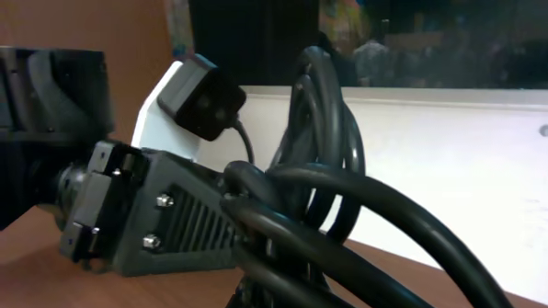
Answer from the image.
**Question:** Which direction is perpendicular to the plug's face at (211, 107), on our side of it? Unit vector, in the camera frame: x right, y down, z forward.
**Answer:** (0.65, 0.48, -0.58)

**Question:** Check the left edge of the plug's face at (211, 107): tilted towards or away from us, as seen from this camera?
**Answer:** towards us

